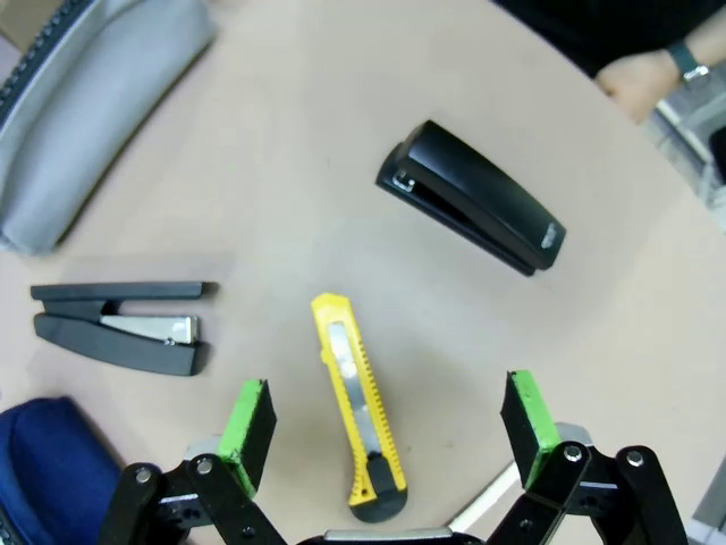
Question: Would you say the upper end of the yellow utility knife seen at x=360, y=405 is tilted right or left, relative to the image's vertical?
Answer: left

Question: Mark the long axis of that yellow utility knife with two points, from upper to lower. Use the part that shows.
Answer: x=330, y=292 and x=391, y=518

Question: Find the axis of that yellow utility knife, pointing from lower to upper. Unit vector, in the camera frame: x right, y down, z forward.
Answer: [-0.25, -0.96, 0.10]

